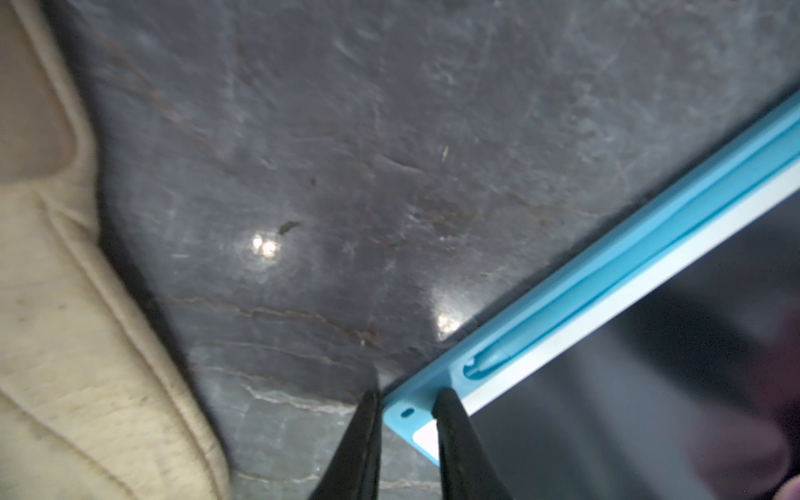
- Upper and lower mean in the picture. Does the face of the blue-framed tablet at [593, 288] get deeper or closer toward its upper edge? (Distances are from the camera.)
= closer
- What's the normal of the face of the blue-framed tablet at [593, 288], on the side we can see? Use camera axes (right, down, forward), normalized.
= x=0.07, y=0.34, z=-0.94
